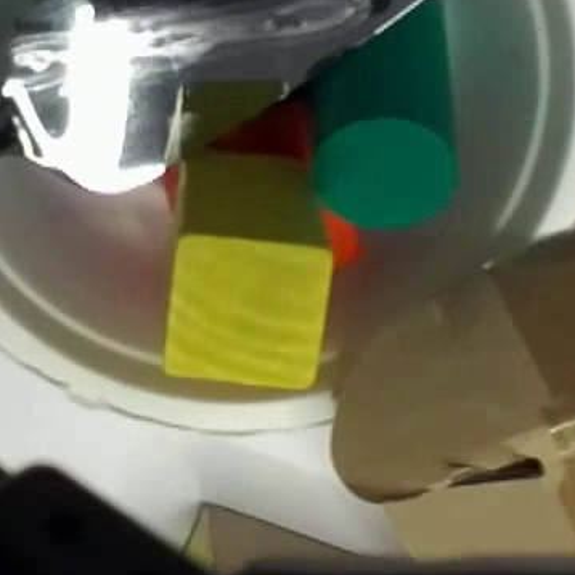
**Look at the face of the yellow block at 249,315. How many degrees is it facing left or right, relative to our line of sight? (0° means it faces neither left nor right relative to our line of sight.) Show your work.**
Normal (right, down, forward): [0.06, 0.40, -0.92]
Result: 2 deg right

